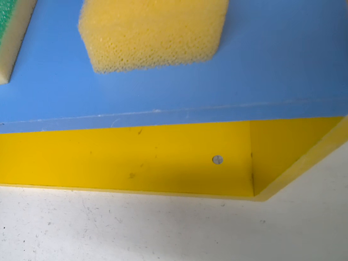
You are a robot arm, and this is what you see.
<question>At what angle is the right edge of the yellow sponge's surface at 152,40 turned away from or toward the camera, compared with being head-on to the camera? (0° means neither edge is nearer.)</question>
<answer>toward the camera by 5 degrees</answer>
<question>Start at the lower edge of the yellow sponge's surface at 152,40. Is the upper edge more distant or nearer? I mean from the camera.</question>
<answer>nearer</answer>
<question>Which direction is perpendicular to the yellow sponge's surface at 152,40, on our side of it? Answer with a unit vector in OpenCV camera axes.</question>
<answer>(-0.04, 0.80, -0.60)</answer>
